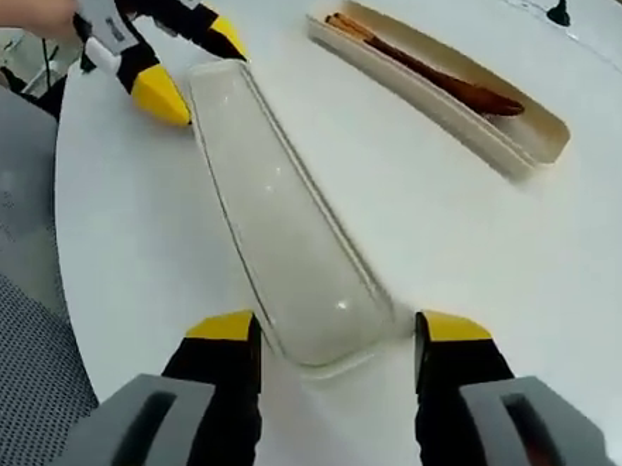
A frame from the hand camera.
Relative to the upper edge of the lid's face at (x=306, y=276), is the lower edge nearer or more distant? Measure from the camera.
nearer

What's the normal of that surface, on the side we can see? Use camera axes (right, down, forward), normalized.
x=-0.09, y=-0.44, z=-0.89

